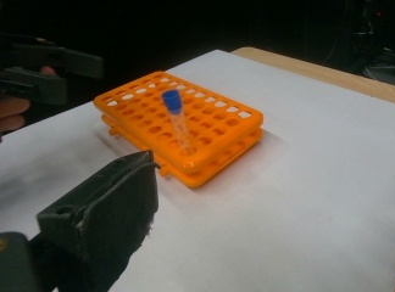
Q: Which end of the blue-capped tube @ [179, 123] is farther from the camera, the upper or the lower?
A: Lower
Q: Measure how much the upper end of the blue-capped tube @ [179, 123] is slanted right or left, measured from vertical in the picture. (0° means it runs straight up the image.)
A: Left by 16°
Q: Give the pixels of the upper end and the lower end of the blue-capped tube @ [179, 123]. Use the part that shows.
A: [169, 90] and [188, 155]
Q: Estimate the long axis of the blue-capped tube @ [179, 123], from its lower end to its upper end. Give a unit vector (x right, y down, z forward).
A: [-0.17, -0.70, -0.69]
